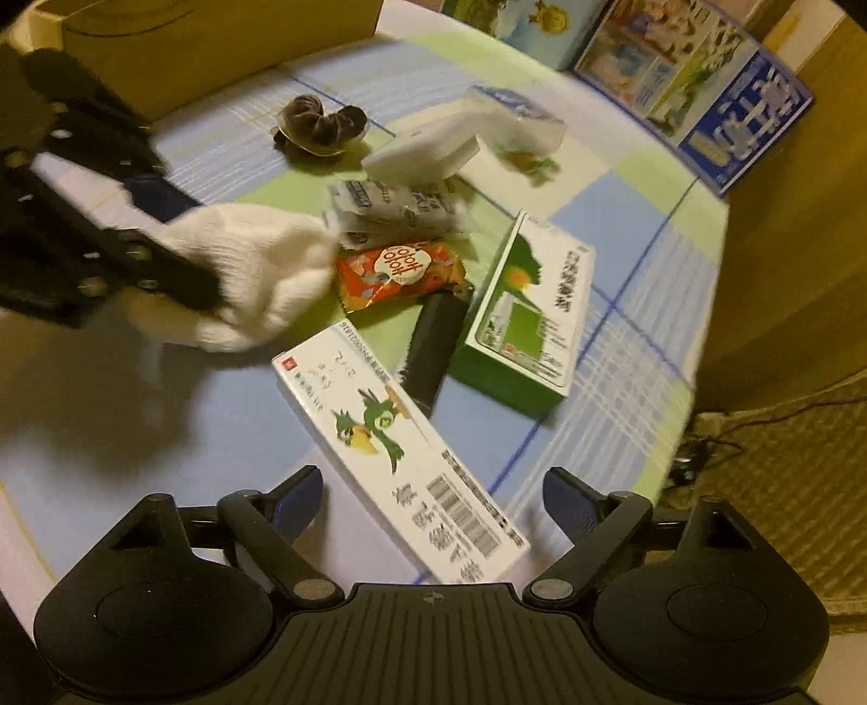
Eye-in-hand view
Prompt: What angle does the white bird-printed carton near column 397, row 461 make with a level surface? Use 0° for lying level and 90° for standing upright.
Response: 1 deg.

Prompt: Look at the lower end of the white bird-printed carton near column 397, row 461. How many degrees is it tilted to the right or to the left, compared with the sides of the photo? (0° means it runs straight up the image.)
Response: 37 deg right.

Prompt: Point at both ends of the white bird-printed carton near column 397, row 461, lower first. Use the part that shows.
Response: column 495, row 582 and column 305, row 334

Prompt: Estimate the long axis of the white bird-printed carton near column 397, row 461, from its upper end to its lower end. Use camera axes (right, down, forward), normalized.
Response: x=0.61, y=0.76, z=-0.21

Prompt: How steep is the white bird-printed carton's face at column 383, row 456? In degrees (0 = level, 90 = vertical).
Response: 8 deg.

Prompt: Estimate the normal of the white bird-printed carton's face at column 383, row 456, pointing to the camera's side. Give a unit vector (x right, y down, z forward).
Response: x=0.14, y=-0.37, z=-0.92

